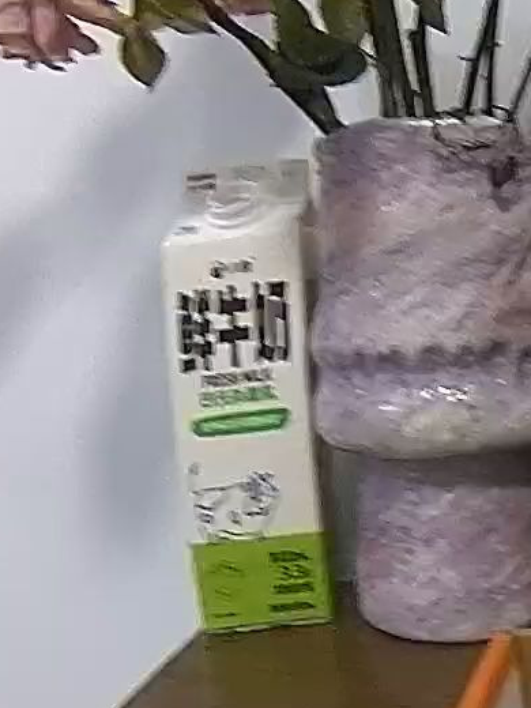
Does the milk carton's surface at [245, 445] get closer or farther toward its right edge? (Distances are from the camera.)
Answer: Closer
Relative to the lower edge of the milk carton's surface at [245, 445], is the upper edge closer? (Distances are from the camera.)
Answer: Yes
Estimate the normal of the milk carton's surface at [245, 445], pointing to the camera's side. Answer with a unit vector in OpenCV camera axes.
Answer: (-0.20, 0.10, -0.97)
